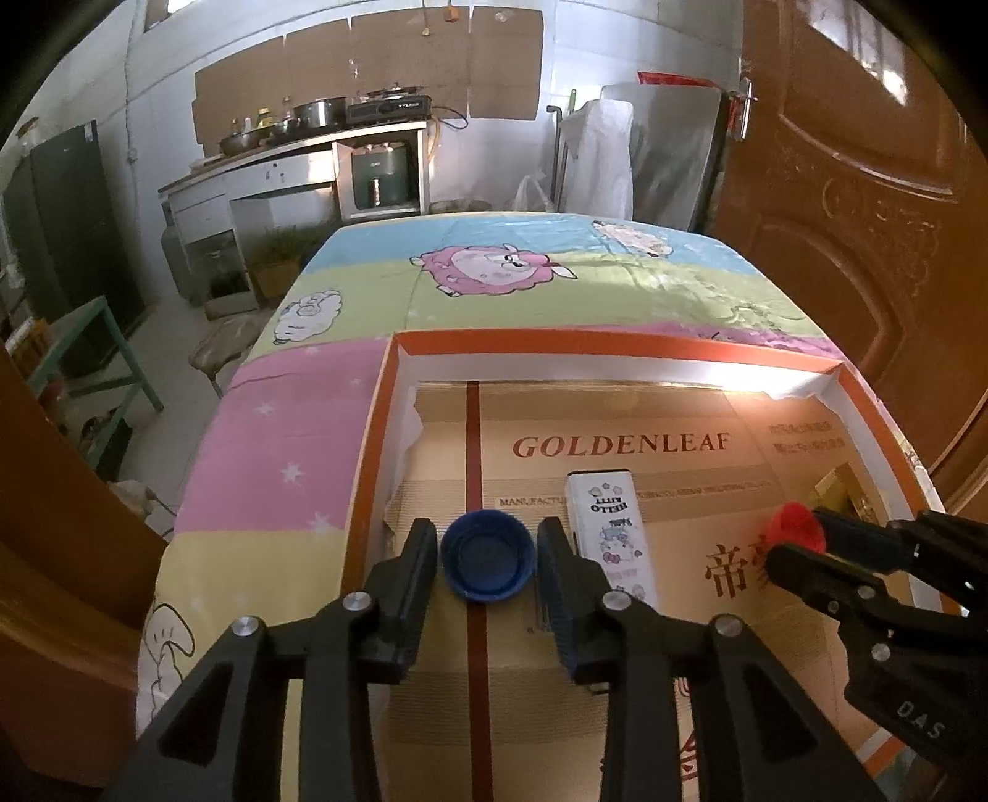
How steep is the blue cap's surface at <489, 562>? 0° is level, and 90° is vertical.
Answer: 26 degrees
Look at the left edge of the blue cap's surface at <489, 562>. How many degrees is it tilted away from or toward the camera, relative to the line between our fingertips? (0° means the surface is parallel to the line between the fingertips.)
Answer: 2 degrees away
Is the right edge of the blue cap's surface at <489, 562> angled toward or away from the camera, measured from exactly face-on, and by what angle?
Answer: 1 degree toward
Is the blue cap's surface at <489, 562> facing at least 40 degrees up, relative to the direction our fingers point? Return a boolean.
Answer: false
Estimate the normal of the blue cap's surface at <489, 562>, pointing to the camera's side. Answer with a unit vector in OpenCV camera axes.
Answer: x=-0.01, y=-0.35, z=-0.94
